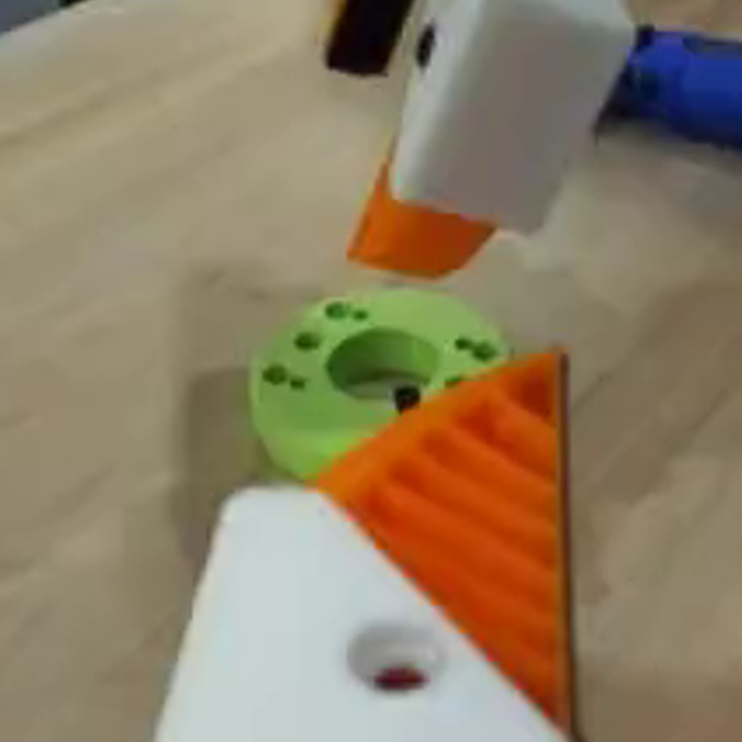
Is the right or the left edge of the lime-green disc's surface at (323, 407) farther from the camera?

The left edge

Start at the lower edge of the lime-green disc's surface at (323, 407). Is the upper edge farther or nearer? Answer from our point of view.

Farther

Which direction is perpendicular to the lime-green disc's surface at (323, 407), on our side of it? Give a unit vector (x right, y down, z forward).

(-0.09, -0.77, -0.63)

